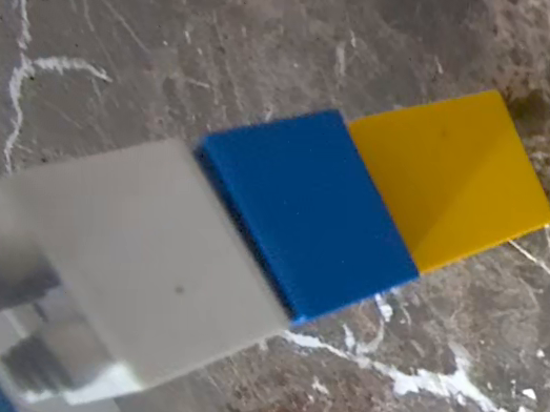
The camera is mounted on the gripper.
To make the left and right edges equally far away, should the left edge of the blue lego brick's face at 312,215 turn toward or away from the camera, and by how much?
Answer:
turn it away from the camera by 22 deg
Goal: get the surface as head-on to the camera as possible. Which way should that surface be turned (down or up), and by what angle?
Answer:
turn it down by 10 deg
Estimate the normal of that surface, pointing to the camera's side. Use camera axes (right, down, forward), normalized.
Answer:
x=0.34, y=-0.17, z=-0.93
